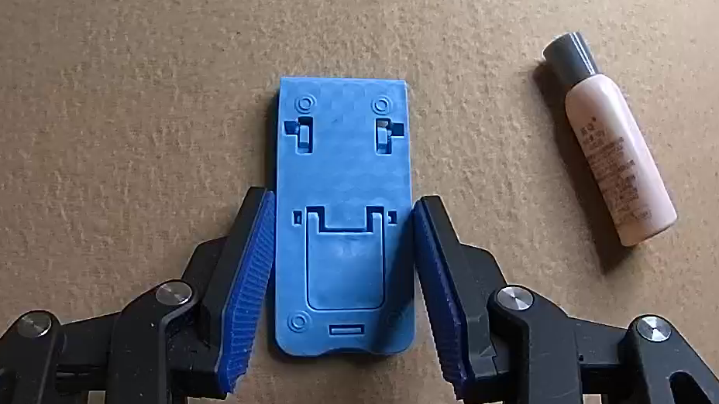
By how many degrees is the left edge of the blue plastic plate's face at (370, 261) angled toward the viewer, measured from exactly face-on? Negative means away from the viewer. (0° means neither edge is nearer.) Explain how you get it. Normal (right, down, forward): [0.10, -0.12, -0.99]
Result: 7
